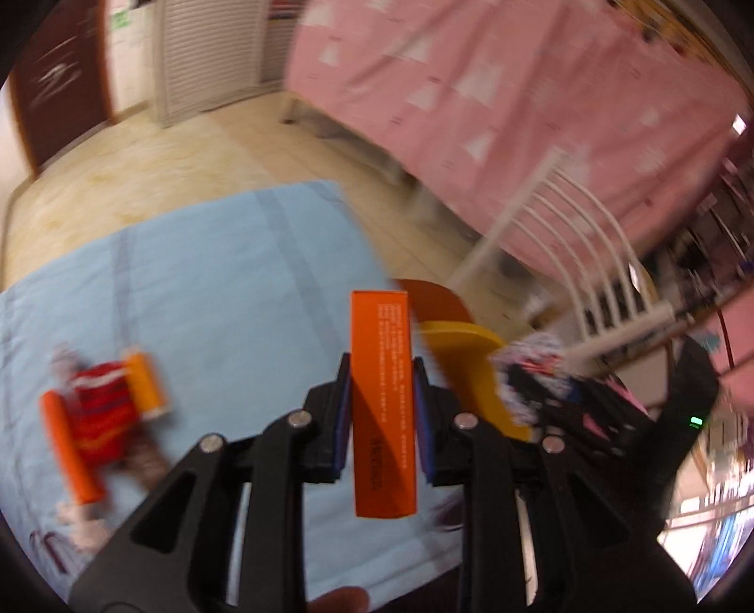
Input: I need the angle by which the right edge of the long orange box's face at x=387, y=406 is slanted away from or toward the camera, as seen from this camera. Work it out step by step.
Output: Normal (right, down, forward): x=0.04, y=-0.35, z=-0.94
Result: 4 degrees away
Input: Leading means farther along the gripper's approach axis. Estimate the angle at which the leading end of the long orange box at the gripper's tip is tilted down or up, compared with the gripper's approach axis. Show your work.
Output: Ends: upper x=380, y=290; lower x=385, y=518
Axis, lower to upper (right, down, forward): x=-0.01, y=-0.94, z=0.34
Fingers: x=0.00, y=-0.29, z=0.96
Result: 53 degrees up
